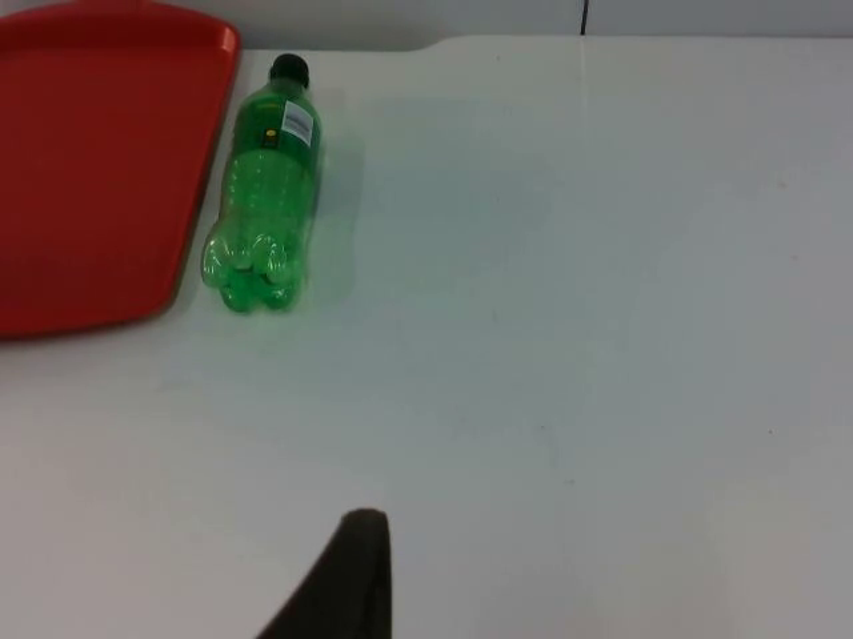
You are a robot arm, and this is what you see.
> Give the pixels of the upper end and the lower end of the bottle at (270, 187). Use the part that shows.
(293, 55) and (248, 312)
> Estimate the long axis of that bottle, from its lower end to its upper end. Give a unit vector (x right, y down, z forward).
[0.03, -0.83, 0.55]
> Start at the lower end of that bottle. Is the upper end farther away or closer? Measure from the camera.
farther away
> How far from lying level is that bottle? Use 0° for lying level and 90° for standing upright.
8°
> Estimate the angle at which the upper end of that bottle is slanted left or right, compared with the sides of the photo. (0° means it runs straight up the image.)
10° right
